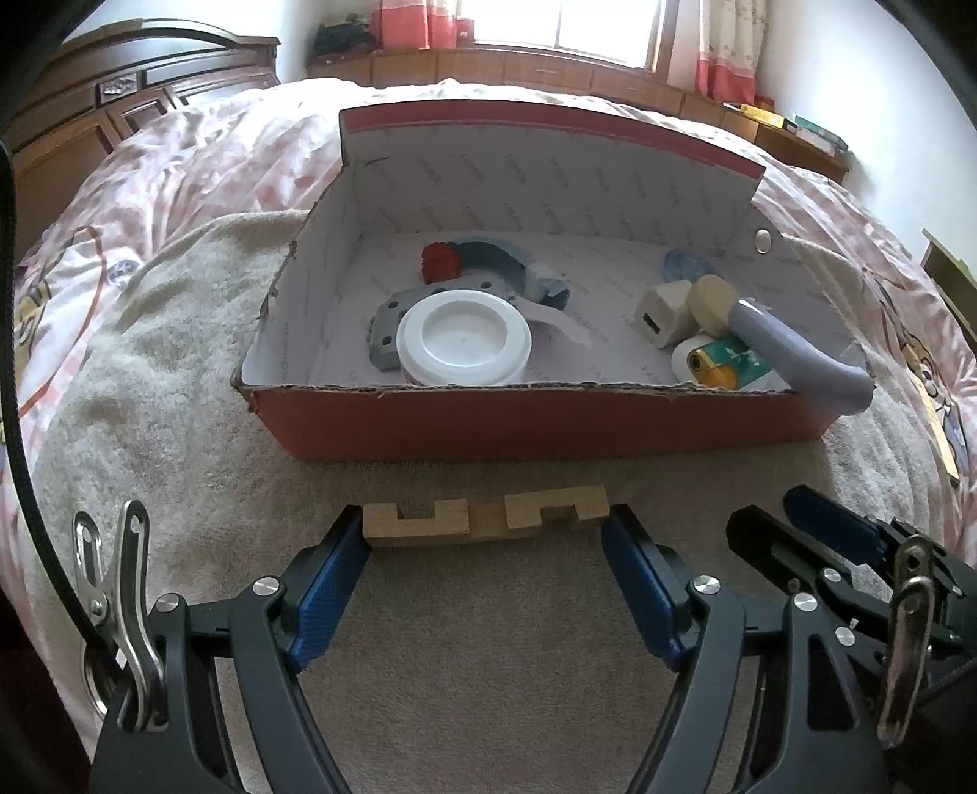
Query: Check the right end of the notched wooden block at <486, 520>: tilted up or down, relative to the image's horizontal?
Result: up
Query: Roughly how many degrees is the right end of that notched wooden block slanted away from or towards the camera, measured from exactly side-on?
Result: away from the camera by 5°
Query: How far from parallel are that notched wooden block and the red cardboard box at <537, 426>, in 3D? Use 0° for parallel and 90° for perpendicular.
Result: 7°
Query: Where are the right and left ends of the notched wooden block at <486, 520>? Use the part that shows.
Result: <608, 498> and <362, 534>
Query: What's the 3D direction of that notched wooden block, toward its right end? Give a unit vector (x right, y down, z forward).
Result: (0.99, -0.11, 0.13)
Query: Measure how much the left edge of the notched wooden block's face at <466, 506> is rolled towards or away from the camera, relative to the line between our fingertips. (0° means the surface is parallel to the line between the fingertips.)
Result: towards the camera by 1°
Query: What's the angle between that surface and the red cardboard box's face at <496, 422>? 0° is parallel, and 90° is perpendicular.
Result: 85°
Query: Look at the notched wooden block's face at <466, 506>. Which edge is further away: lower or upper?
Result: the upper edge
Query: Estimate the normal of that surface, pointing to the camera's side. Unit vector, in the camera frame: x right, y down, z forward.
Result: (0.02, -0.62, -0.78)
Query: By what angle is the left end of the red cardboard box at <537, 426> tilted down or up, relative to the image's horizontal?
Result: down by 1°
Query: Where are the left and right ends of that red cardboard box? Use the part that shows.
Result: <235, 426> and <835, 418>
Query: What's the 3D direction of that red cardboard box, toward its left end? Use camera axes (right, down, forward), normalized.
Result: (-1.00, 0.00, -0.06)
